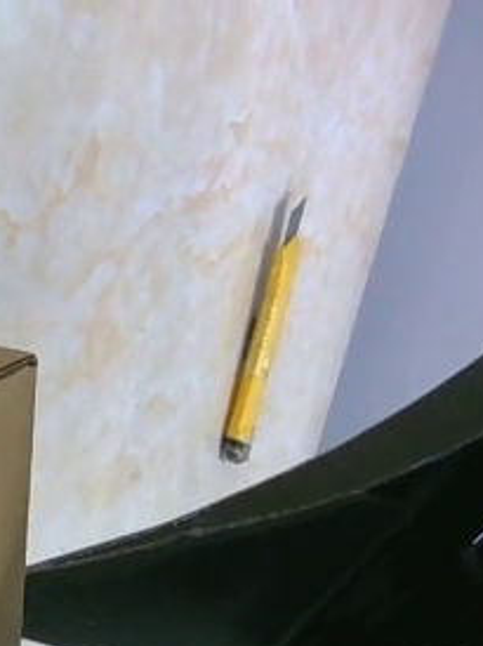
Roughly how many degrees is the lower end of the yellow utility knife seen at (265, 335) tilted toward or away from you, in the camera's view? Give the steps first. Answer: Ends: lower (230, 461); upper (303, 199)
Axis, upper to lower (right, down, forward): (-0.20, 0.98, 0.10)
Result: Away by 6 degrees
